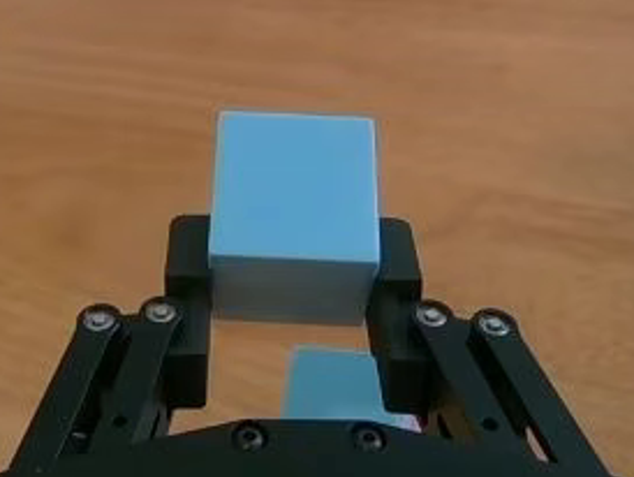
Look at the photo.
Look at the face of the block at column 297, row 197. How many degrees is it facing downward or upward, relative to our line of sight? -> 29° up.
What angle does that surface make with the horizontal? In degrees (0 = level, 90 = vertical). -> 16°.
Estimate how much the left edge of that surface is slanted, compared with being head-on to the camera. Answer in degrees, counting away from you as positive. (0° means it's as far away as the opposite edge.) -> -5
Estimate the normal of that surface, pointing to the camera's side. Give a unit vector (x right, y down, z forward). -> [0.09, -0.44, -0.89]
